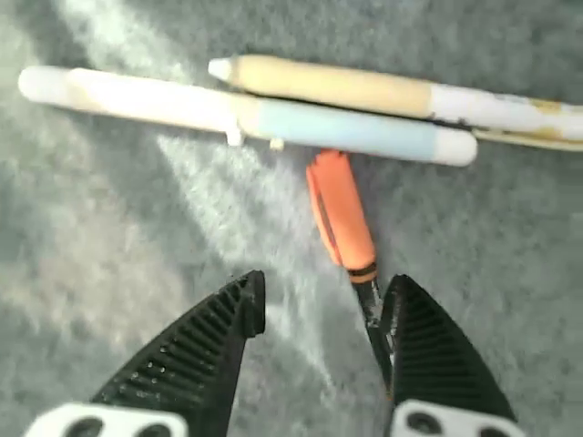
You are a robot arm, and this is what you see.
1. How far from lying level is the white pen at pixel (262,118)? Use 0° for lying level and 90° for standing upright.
1°
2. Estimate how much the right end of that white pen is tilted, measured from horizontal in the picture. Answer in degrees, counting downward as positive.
8
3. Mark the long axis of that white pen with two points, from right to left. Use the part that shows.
(476,150) and (18,82)
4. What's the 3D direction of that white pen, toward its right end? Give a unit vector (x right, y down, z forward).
x=0.99, y=0.14, z=0.02
